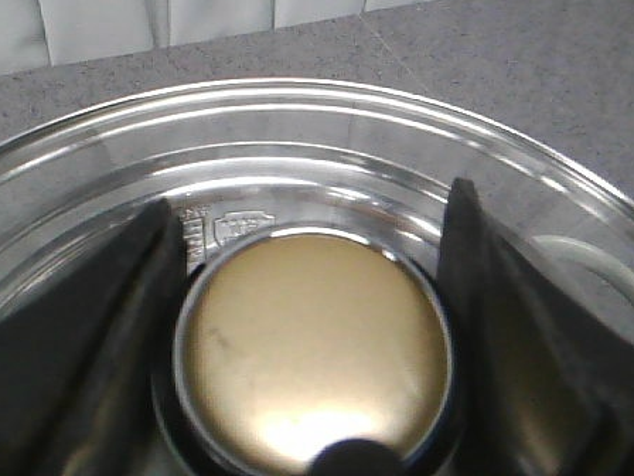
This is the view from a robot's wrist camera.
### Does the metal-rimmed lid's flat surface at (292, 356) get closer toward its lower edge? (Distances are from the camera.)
yes

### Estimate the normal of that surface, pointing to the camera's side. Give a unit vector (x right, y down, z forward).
[0.02, -0.61, -0.79]

